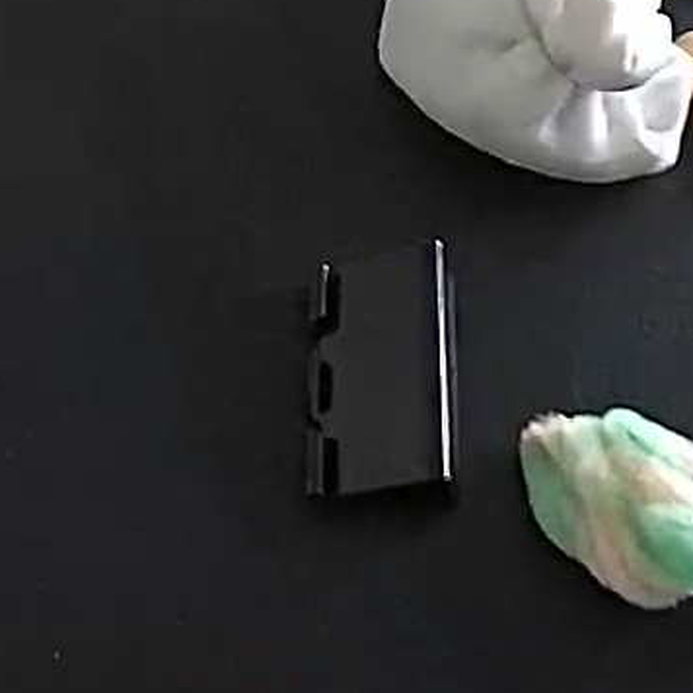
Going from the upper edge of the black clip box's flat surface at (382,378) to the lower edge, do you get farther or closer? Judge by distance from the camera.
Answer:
closer
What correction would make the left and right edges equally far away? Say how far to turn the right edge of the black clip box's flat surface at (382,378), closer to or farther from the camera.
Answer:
turn it 3° farther from the camera
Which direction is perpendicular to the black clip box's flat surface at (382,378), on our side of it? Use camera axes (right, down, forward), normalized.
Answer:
(-0.08, -0.38, -0.92)
